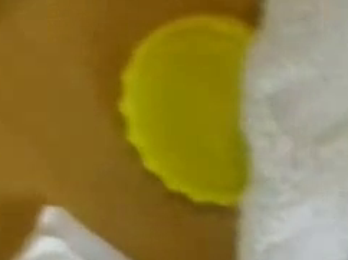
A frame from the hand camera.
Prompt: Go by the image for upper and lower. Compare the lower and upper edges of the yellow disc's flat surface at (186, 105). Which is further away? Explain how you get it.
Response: Normal (right, down, forward): x=-0.37, y=0.27, z=-0.89
Result: Lower.

